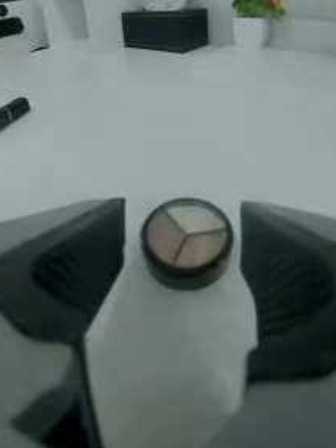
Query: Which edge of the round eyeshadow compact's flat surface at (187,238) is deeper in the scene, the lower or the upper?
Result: The upper edge.
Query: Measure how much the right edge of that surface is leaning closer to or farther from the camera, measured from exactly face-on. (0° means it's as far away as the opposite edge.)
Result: Closer to the camera by 2°.
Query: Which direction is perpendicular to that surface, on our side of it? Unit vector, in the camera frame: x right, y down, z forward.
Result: (-0.08, -0.59, -0.81)
